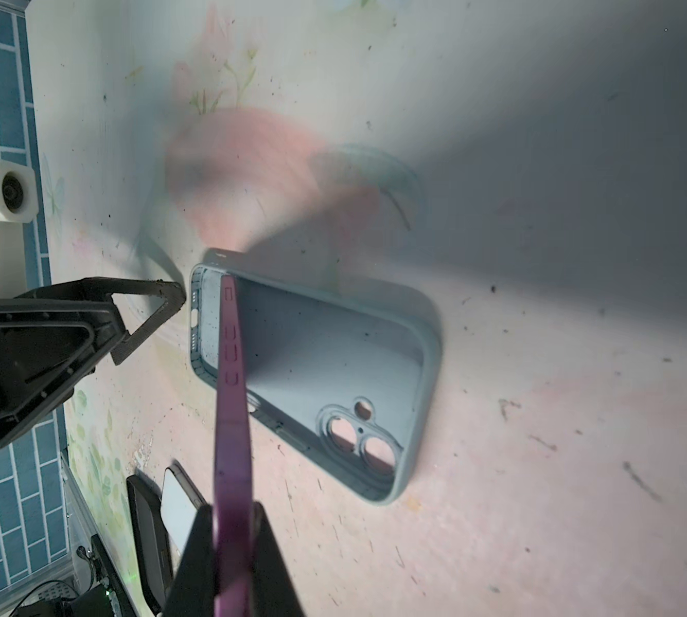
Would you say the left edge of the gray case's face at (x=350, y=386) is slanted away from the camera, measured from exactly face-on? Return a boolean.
True

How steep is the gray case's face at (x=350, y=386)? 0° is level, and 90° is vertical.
1 deg

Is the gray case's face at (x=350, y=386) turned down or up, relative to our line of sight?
Down

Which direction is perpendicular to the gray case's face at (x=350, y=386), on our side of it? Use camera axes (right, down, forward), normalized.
[-0.53, 0.13, -0.84]

